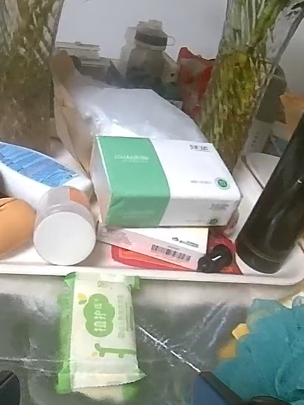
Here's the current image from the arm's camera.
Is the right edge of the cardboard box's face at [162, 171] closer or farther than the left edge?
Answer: farther
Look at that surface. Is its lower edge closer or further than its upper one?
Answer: closer
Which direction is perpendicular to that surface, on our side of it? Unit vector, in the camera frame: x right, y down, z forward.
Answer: [0.24, -0.69, -0.68]
